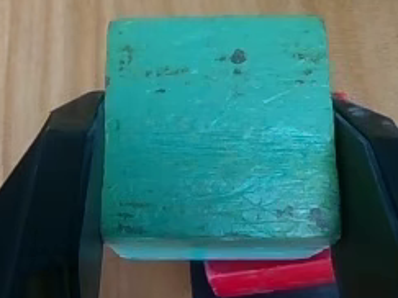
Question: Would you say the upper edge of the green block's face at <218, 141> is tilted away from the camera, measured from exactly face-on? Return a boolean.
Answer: true

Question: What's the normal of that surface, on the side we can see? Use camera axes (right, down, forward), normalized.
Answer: (-0.01, -0.28, -0.96)

